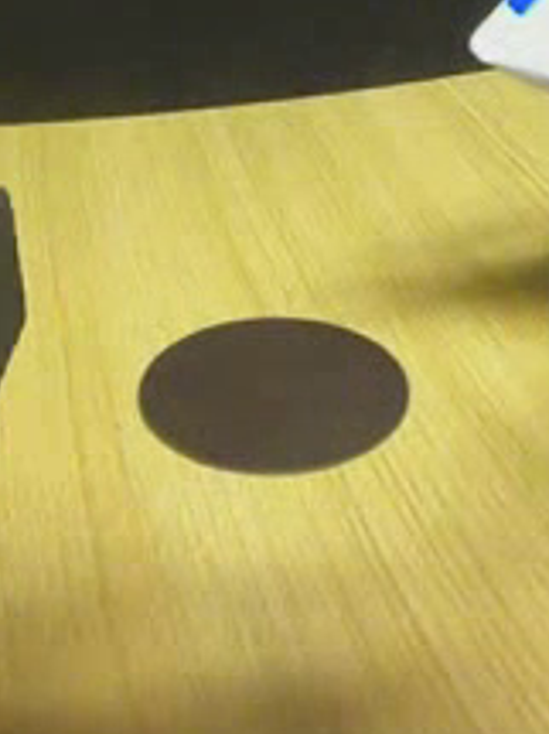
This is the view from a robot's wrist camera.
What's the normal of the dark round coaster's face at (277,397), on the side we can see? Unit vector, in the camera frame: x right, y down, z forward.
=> (0.00, -0.65, -0.76)
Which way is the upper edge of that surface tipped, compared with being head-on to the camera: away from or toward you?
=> Away from me
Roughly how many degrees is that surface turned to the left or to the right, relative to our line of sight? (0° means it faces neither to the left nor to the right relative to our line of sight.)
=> 0 degrees
